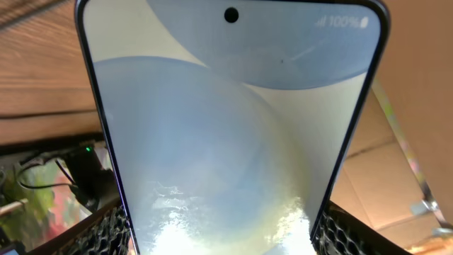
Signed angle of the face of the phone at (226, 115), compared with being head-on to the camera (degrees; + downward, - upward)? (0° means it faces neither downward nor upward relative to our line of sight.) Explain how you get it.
Normal (right, down, forward): (-0.01, 0.47, -0.88)
Result: 25

